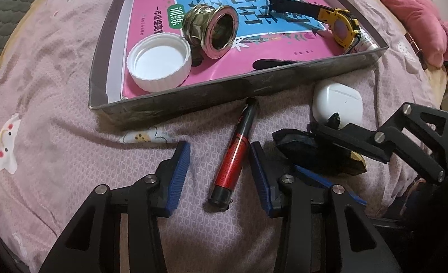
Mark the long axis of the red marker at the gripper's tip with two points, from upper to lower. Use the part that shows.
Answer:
(253, 98) and (214, 210)
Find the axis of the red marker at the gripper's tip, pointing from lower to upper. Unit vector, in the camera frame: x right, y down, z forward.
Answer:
[0.33, -0.89, 0.32]
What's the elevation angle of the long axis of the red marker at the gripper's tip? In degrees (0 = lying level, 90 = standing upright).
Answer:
4 degrees
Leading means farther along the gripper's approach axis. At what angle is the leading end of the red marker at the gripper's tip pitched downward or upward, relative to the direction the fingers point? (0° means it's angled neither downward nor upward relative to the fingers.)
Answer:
44 degrees up
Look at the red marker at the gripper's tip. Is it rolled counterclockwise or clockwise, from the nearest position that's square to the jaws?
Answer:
CW
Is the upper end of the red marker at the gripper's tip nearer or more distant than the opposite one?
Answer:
More distant
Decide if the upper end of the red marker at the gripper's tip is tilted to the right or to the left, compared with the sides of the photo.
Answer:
Right
